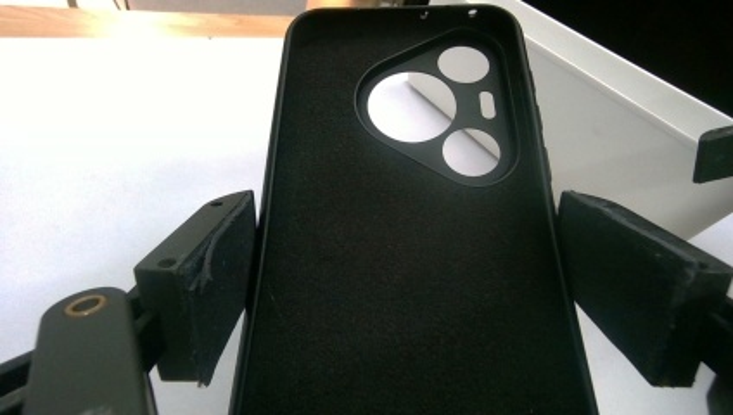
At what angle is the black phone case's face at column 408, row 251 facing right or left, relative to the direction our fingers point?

1° left

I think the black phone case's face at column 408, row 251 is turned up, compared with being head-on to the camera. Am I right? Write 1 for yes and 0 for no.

1

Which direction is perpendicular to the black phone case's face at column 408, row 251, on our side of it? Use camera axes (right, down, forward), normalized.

(-0.01, -0.43, -0.90)

